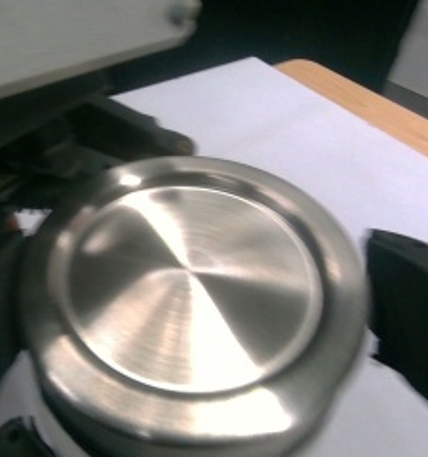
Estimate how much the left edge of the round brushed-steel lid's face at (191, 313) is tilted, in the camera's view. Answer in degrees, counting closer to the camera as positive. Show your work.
Normal (right, down, forward): (0.12, -0.60, -0.79)
Result: 5
